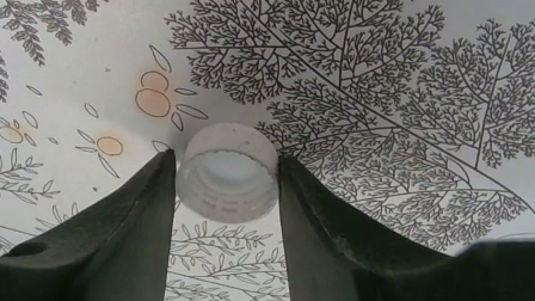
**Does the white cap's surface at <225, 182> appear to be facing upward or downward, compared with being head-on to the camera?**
down

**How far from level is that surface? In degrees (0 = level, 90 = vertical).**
10 degrees

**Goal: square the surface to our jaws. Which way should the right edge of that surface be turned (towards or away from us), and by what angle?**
turn it 2 degrees away from us

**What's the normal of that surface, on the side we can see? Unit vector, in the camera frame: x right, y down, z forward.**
[0.04, 0.49, -0.87]

